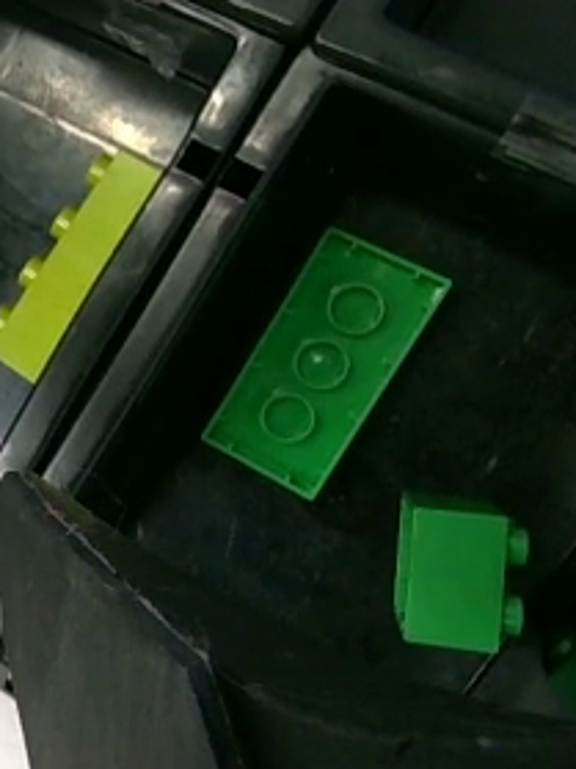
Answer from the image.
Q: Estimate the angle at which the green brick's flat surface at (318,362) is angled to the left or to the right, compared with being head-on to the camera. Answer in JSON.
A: {"direction": "right", "degrees": 3}
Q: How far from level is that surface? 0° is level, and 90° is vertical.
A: 4°
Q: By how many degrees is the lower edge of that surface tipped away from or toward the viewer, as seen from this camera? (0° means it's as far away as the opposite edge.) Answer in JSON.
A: {"direction": "away", "degrees": 2}
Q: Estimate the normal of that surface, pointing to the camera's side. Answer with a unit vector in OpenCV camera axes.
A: x=0.02, y=0.05, z=-1.00
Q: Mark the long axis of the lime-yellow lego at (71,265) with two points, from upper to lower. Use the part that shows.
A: (138,159) and (7,367)
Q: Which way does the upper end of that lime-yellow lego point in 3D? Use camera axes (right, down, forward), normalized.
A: x=0.55, y=-0.84, z=-0.05
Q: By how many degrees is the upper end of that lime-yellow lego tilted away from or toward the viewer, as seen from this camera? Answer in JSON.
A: {"direction": "toward", "degrees": 3}
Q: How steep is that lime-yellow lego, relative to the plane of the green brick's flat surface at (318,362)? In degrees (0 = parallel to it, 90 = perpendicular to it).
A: 1°
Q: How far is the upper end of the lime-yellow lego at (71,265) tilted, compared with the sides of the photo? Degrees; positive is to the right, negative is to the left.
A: 32
